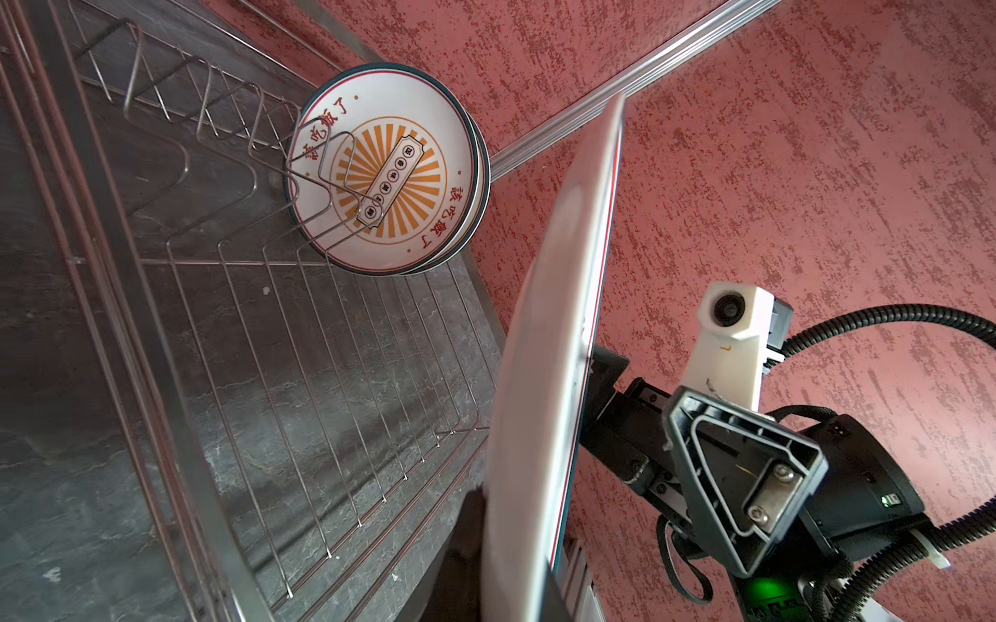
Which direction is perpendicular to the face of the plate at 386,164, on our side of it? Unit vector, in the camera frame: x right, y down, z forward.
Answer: (-0.05, 0.01, -1.00)
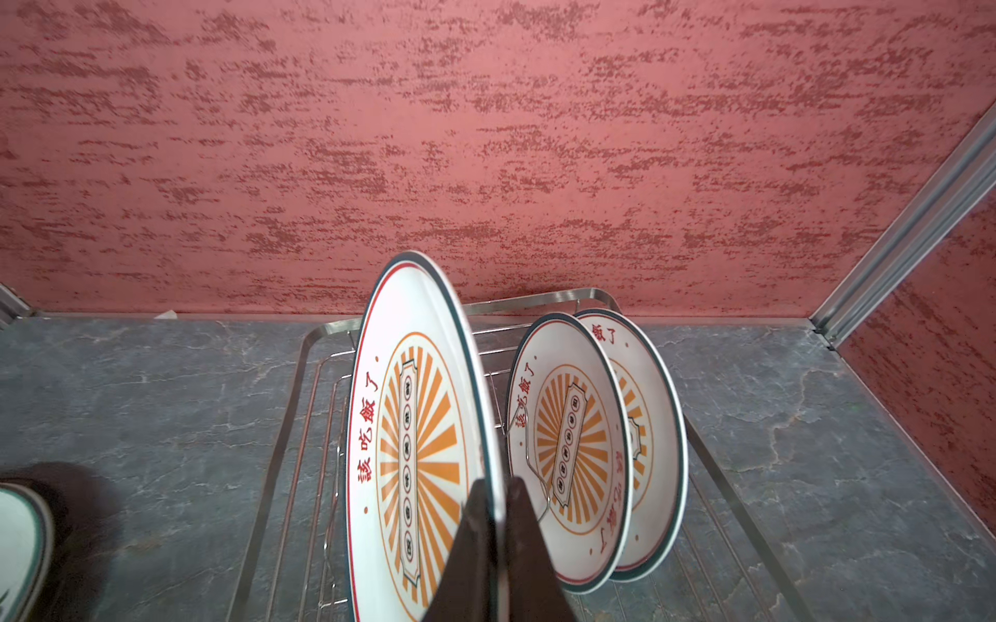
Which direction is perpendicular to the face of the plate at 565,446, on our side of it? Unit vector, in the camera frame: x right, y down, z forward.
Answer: (-0.93, -0.09, -0.35)
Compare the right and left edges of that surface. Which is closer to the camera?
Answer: Right.
